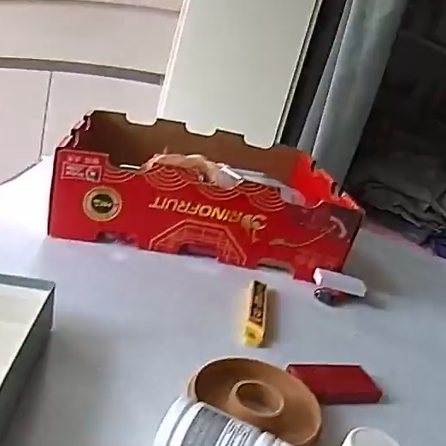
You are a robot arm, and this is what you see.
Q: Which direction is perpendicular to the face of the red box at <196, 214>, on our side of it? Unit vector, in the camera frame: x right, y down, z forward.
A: x=0.11, y=0.29, z=-0.95
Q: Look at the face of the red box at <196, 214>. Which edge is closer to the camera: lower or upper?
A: Upper
